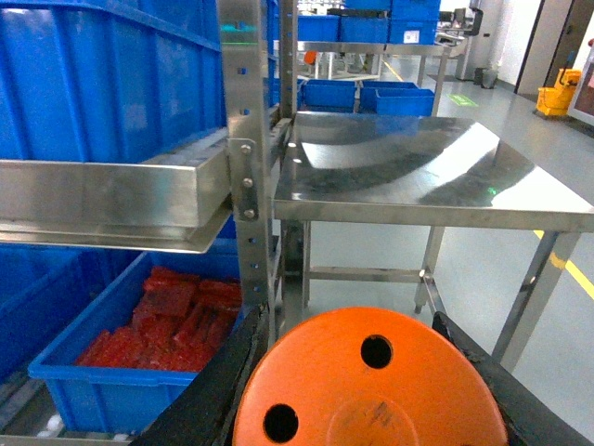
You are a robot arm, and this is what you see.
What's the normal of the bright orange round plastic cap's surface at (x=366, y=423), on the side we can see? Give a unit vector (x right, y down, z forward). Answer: [-0.01, -0.41, -0.91]
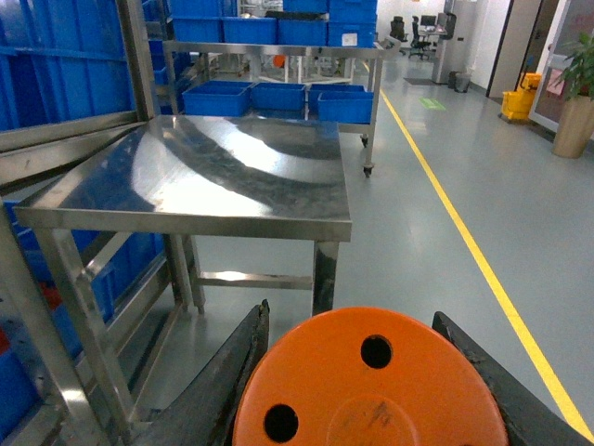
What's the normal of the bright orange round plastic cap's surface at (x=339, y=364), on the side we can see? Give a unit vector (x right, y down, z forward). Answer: [-0.01, -0.50, -0.86]
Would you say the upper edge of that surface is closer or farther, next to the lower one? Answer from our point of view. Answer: farther
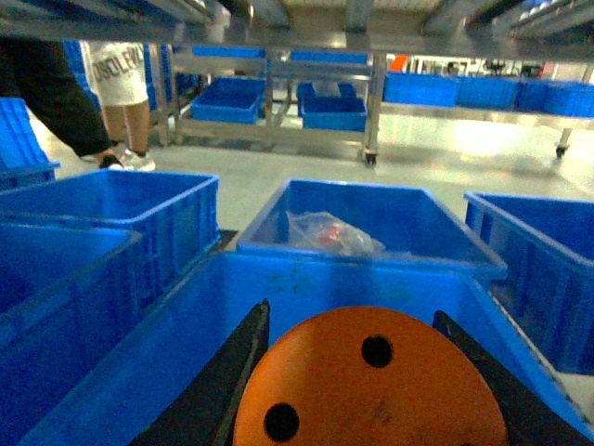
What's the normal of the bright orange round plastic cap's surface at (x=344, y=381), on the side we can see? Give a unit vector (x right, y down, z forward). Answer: [-0.04, -0.59, -0.80]
